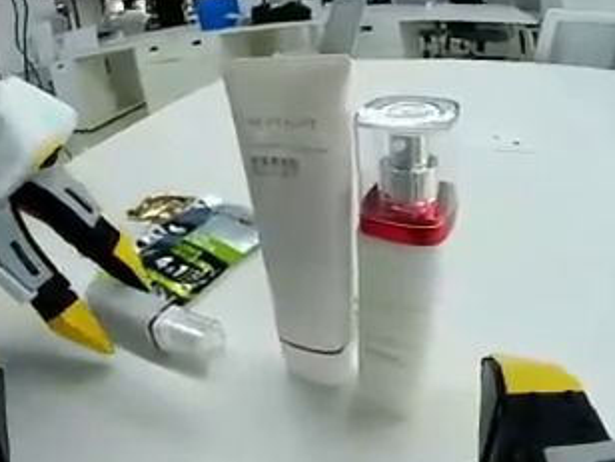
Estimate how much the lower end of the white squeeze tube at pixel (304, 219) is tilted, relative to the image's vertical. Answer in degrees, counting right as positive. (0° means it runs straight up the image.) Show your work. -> Ends: lower (322, 385); upper (279, 54)
Result: 7
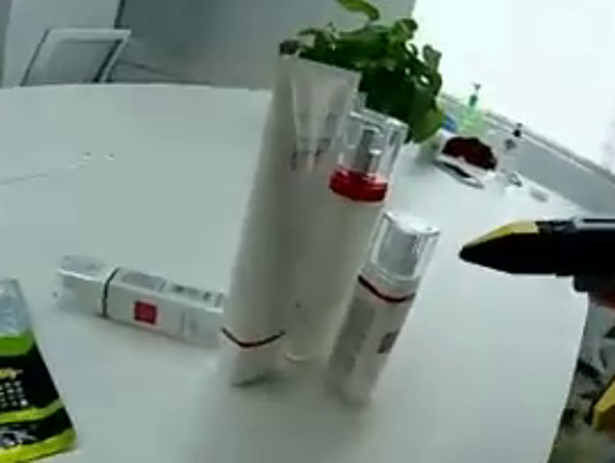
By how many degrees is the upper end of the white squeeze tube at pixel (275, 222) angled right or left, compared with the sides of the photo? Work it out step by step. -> Ends: upper (312, 61); lower (239, 385)
Result: 13 deg right
